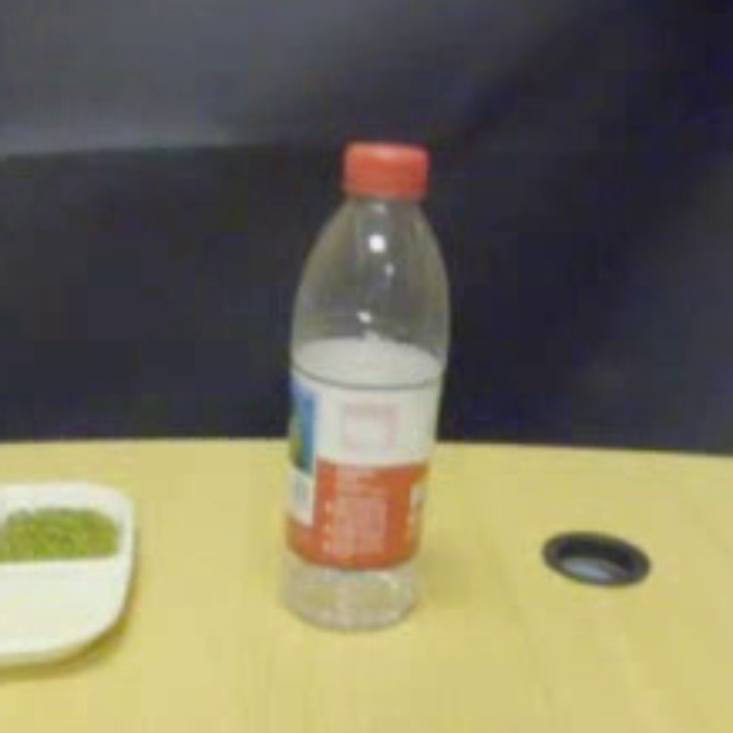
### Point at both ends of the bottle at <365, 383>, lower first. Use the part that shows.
<349, 628> and <384, 143>

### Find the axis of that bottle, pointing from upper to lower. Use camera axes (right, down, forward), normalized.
[-0.06, 0.98, 0.21]

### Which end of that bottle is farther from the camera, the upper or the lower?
lower

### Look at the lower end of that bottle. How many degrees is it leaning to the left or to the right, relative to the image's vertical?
left by 4°

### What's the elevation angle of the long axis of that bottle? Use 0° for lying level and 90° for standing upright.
85°

